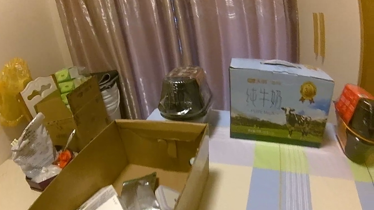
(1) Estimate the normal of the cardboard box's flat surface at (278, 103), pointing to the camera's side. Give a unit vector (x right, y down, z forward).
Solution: x=-0.24, y=0.41, z=-0.88
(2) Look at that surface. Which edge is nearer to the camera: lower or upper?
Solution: upper
